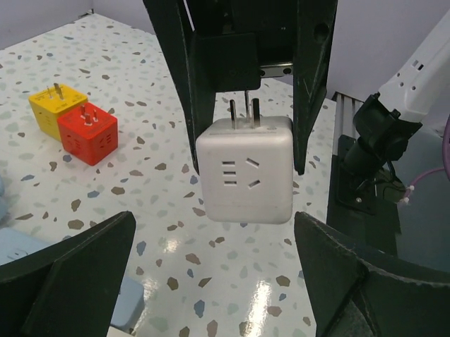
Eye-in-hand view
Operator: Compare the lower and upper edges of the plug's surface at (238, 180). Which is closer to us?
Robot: upper
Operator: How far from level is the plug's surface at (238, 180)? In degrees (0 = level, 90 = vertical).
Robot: 68 deg
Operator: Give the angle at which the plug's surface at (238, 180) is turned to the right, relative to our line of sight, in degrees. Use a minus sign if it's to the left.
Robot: -12
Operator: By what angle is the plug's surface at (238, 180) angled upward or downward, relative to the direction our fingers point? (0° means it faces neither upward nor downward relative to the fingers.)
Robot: up by 26 deg
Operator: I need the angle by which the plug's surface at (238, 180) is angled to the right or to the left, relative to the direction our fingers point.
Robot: left by 15 deg
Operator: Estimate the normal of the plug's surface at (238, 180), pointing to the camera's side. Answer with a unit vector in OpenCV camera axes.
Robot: [-0.23, 0.36, -0.90]
